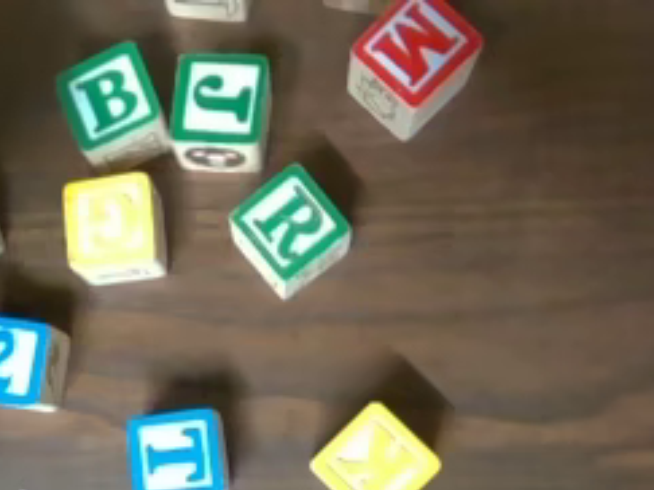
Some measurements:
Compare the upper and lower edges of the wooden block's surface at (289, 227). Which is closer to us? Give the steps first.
Normal (right, down, forward): [0.02, -0.21, -0.98]
Result: Lower.

